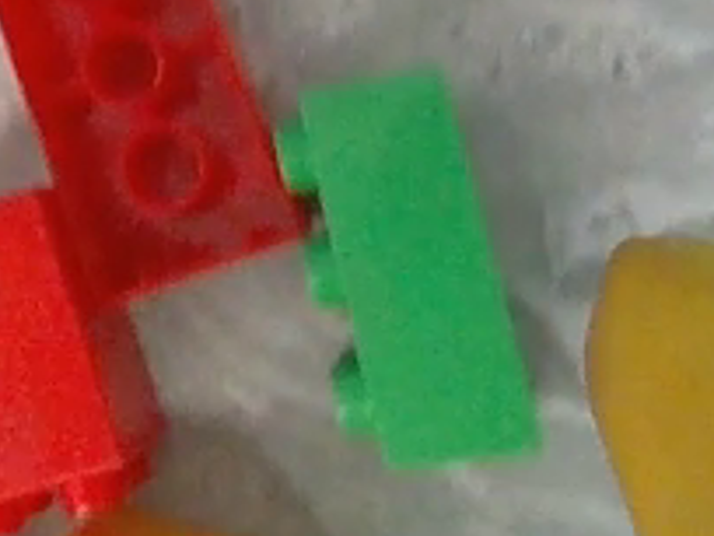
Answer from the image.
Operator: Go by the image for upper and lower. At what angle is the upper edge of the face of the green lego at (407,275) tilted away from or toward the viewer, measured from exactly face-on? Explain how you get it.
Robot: Normal (right, down, forward): x=-0.04, y=0.04, z=-1.00
Result: toward the viewer by 2 deg
